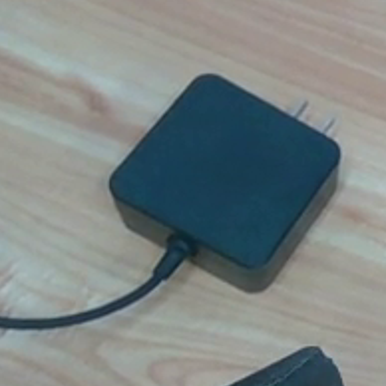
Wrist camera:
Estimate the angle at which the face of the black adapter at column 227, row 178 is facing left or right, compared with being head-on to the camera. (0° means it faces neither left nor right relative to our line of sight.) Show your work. Normal (right, down, forward): [-0.07, -0.42, -0.91]
Result: left by 2°
